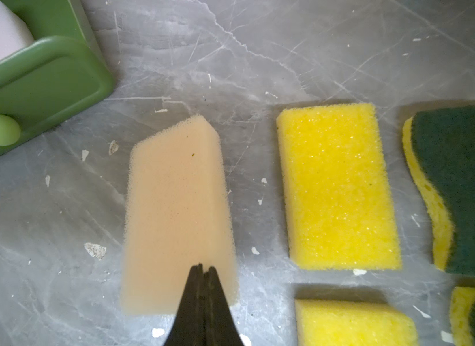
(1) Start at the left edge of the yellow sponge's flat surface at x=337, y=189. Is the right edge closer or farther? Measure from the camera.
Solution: Farther
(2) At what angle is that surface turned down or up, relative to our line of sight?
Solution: Up by 5°
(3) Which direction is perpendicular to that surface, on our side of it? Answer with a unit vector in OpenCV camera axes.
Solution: x=0.08, y=-0.13, z=-0.99
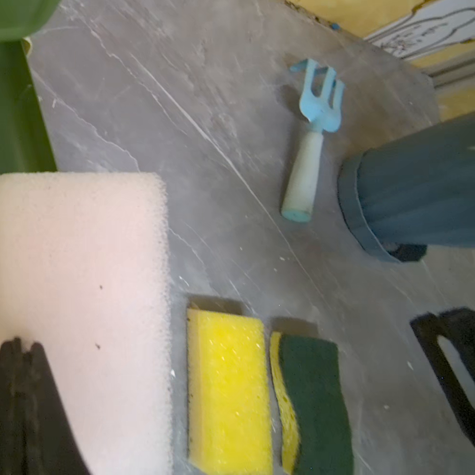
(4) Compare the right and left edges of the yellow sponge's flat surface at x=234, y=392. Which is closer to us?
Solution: The left edge
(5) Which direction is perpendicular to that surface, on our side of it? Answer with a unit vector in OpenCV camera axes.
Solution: x=0.75, y=-0.12, z=-0.65
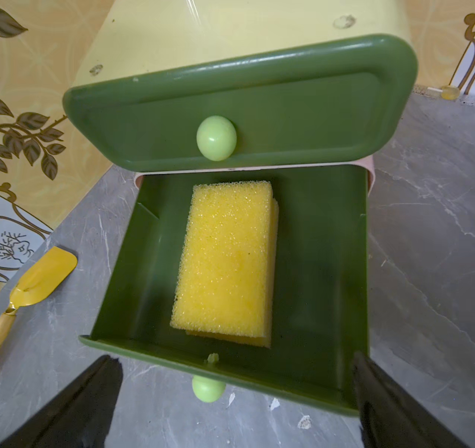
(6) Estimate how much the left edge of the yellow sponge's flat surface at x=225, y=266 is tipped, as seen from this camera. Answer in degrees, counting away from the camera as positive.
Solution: 15
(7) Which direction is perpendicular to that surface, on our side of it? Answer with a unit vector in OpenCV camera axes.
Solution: x=-0.21, y=-0.39, z=-0.90
